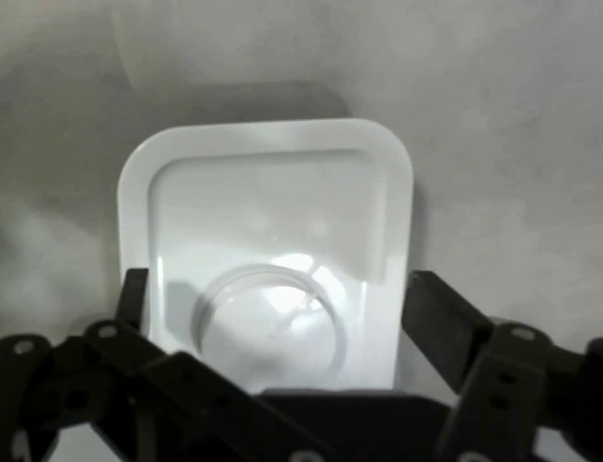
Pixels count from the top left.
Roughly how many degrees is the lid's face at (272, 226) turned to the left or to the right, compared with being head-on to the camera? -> 12 deg right.
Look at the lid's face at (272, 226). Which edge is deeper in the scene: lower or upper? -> Lower.
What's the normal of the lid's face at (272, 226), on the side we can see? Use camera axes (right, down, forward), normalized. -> x=0.25, y=0.27, z=-0.93
